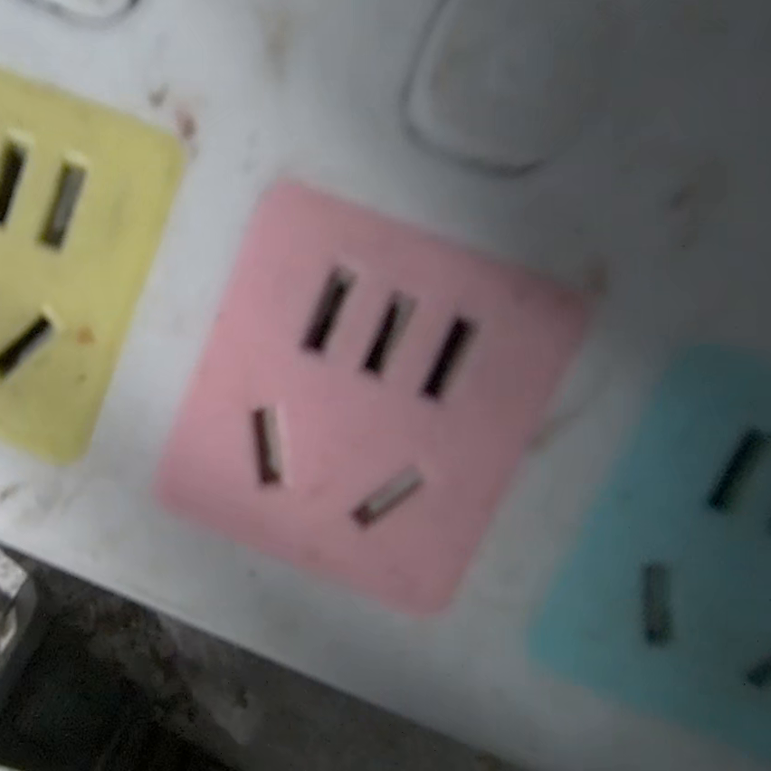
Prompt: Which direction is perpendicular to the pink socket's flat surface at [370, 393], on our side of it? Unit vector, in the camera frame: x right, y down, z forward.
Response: [0.32, 0.07, -0.95]

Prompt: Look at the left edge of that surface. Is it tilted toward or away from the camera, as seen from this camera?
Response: toward the camera

